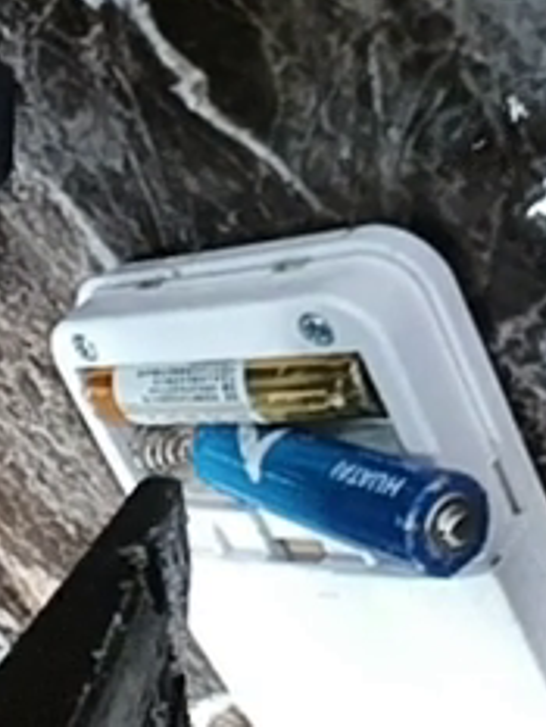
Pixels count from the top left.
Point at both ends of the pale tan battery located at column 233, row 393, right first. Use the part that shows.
column 381, row 386 and column 86, row 395
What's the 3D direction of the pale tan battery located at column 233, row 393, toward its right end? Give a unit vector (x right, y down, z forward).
(0.80, -0.05, -0.60)
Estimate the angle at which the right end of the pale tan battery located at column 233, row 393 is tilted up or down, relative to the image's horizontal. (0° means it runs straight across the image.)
Up by 2 degrees.
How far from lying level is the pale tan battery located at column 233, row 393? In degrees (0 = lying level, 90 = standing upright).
3 degrees.
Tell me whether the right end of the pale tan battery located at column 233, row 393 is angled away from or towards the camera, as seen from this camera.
Towards.
